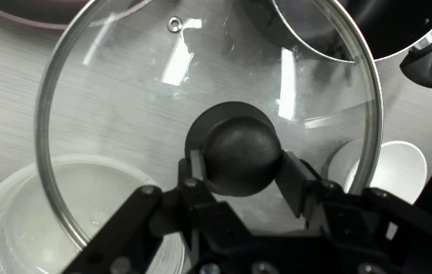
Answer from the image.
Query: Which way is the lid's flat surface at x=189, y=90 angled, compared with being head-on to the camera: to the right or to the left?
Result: right
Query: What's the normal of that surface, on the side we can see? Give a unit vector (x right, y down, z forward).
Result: (0.23, 0.29, -0.93)
